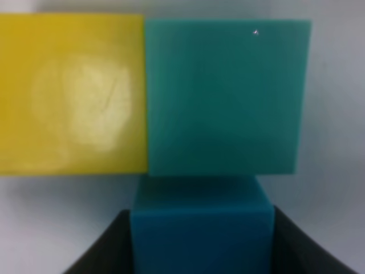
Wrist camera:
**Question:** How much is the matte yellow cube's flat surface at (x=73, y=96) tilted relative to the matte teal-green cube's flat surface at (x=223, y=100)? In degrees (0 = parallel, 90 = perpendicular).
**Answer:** 2 degrees

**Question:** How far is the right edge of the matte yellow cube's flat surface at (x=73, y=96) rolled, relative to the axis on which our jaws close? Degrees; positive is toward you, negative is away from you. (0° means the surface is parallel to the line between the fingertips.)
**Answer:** -2

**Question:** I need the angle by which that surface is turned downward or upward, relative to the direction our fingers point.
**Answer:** up by 9 degrees

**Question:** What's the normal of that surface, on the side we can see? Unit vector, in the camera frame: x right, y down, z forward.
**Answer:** [0.06, 0.24, -0.97]

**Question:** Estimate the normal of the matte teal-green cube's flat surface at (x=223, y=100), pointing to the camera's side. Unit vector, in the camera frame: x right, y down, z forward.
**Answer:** [0.04, 0.26, -0.97]

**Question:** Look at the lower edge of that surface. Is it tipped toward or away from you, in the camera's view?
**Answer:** away

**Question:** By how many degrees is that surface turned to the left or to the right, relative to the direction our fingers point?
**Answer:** right by 1 degree

